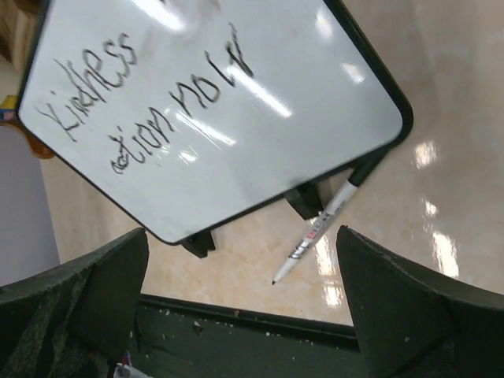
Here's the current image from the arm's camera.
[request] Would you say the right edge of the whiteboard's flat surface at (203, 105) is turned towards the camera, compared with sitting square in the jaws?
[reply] yes
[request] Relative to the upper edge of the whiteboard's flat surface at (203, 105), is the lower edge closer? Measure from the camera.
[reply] no
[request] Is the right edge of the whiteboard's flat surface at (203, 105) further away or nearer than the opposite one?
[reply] nearer
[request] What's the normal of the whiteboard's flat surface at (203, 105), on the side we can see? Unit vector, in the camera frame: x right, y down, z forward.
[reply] (-0.32, 0.66, -0.68)
